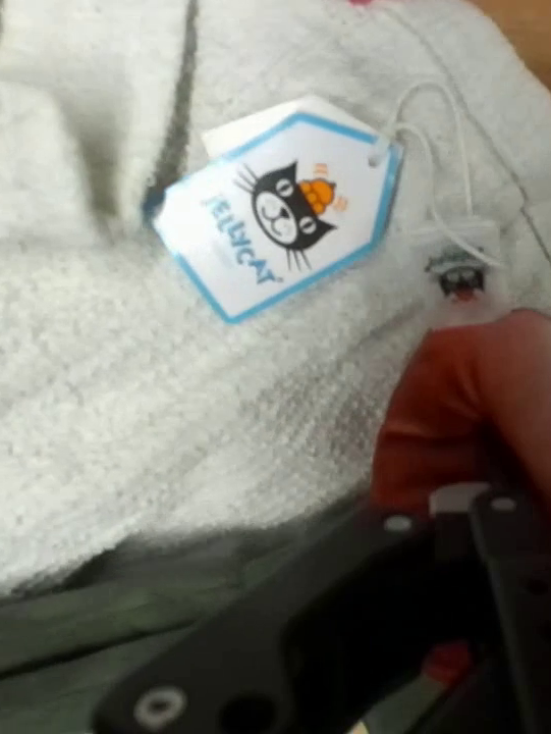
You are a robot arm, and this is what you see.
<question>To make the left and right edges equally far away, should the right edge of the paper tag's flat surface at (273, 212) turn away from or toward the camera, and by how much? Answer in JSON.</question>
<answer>{"turn": "toward", "degrees": 1}</answer>
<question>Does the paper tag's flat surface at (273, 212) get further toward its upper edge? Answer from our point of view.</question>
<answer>no</answer>
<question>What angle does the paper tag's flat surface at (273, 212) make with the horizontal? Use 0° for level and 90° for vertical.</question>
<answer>12°</answer>
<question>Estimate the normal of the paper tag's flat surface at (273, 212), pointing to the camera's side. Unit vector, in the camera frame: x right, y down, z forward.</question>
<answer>[0.02, 0.36, -0.93]</answer>
